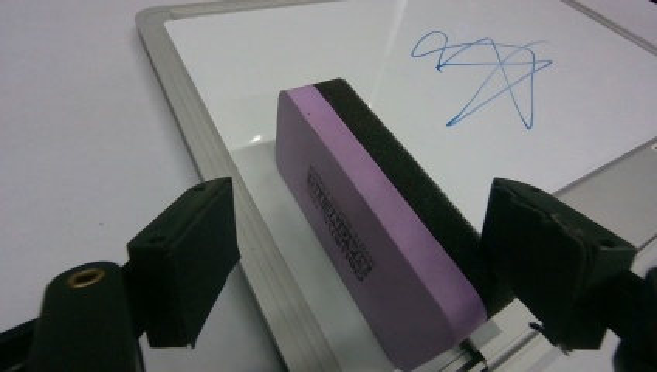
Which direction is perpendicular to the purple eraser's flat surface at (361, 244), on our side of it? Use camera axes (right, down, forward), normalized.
[-0.84, 0.30, -0.45]
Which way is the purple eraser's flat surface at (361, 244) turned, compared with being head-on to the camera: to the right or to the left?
Left
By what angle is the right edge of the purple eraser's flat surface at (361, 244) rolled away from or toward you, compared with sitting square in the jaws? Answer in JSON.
{"direction": "toward", "degrees": 57}
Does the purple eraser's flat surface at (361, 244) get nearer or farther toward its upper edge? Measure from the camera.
Nearer
